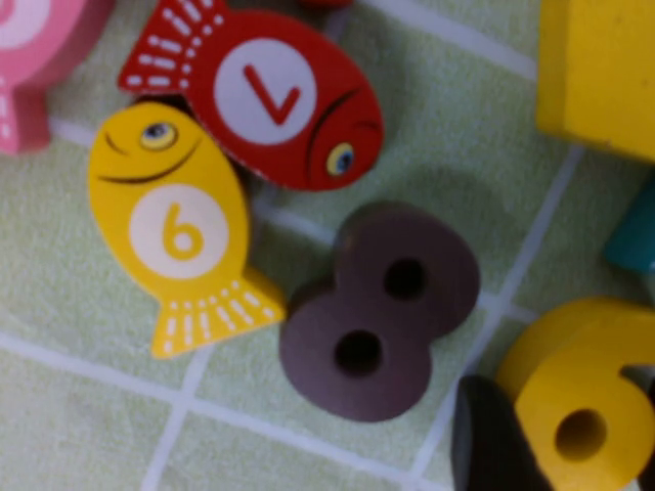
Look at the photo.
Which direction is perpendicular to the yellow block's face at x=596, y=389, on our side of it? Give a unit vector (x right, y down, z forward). x=0.06, y=0.24, z=-0.97
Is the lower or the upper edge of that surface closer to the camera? Upper
